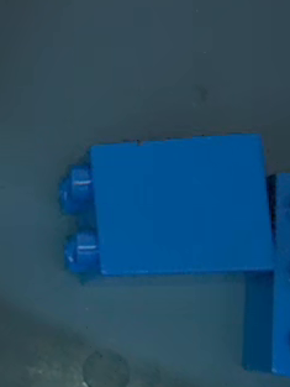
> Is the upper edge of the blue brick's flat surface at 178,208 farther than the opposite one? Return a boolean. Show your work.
Normal (right, down, forward): [0.20, -0.17, -0.96]
Result: true
